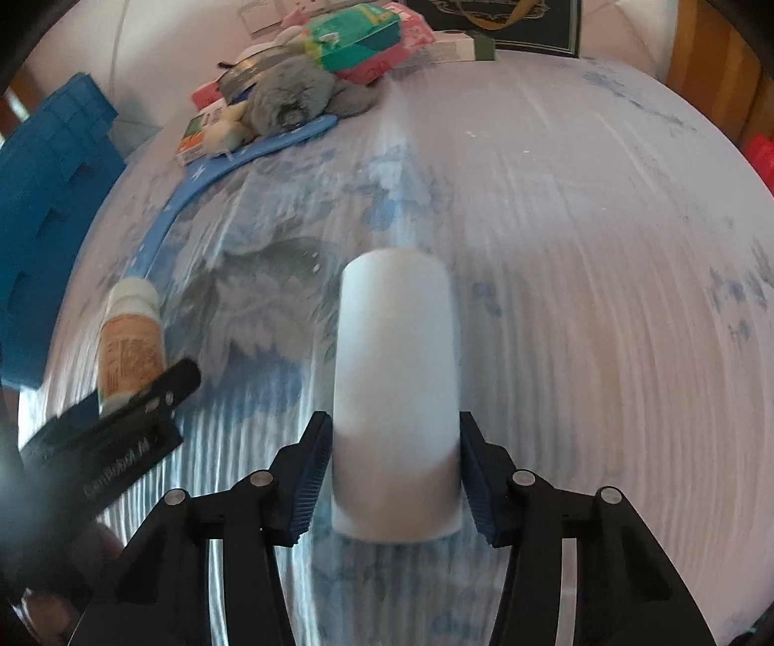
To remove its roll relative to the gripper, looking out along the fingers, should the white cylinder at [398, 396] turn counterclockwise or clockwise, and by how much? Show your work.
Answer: Ends: upper [395, 247]; lower [400, 543]
Axis, lower to upper (right, down, forward): x=-0.01, y=-0.93, z=0.36
Fingers: x=0.01, y=-0.20, z=0.98
Result: turn it 1° CW
